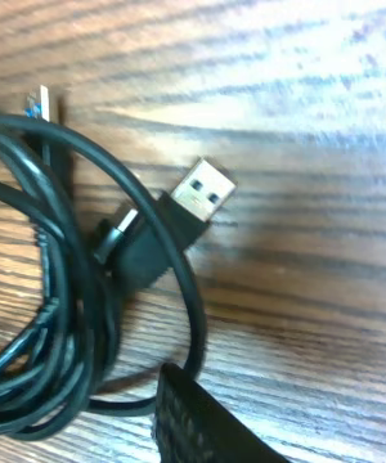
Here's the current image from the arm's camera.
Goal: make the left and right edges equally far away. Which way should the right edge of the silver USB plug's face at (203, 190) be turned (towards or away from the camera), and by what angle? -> Turn it 6 deg away from the camera.
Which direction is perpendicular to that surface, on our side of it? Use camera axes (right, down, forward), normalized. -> [-0.12, 0.05, -0.99]
